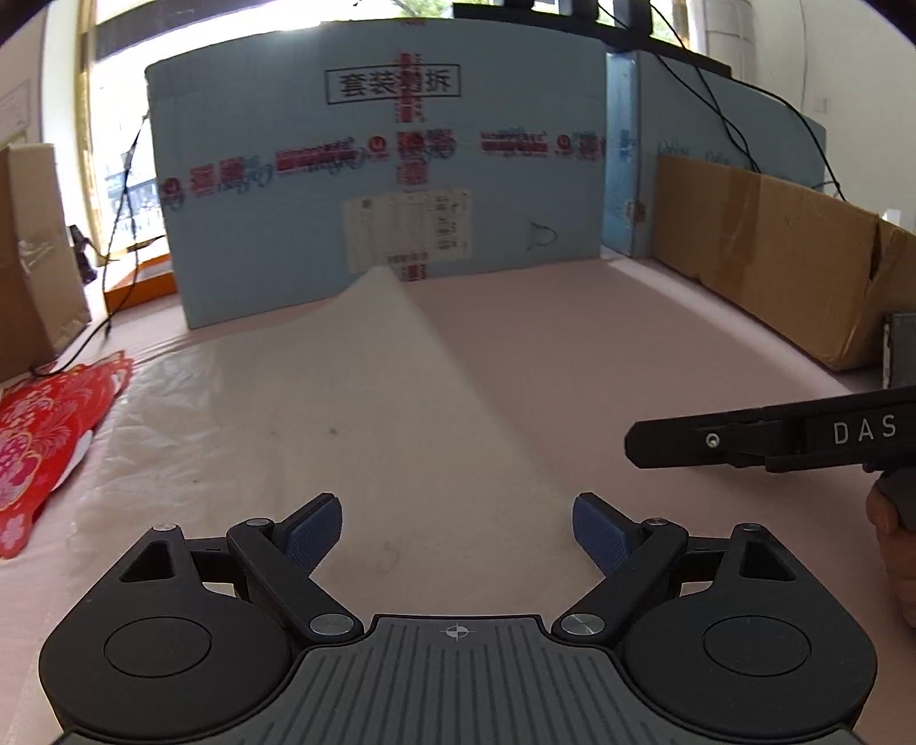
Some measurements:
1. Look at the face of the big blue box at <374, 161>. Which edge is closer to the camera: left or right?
the left edge
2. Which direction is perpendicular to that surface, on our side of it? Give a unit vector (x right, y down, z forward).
(0.33, 0.45, -0.83)
